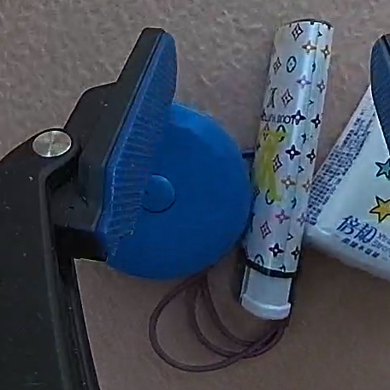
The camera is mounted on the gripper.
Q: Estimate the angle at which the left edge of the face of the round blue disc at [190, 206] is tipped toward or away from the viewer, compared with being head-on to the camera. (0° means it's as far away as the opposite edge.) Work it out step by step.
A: Normal (right, down, forward): x=0.05, y=0.20, z=-0.98
Result: 2° toward
